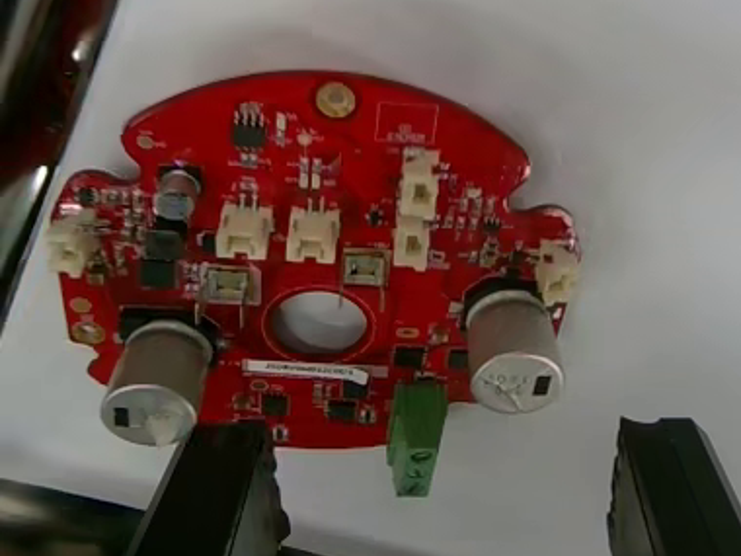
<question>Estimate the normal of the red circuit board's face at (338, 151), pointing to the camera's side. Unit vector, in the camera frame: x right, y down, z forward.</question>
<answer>x=0.00, y=0.70, z=-0.71</answer>
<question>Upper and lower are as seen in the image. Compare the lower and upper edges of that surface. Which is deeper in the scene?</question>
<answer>the lower edge</answer>
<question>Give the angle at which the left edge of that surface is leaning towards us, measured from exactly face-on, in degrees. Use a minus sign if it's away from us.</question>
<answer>-3</answer>
